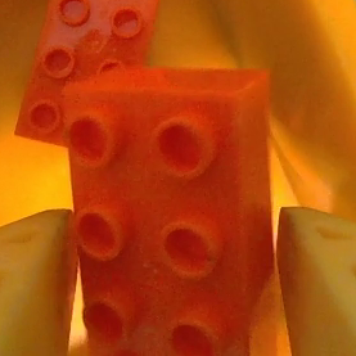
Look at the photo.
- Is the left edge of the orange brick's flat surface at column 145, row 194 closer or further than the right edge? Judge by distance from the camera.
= Further
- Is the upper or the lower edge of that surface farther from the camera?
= The lower edge
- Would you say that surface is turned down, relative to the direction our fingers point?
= No
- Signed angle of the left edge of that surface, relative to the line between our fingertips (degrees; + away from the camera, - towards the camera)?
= 17
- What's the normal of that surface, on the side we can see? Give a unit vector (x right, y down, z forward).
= [-0.28, 0.32, -0.91]
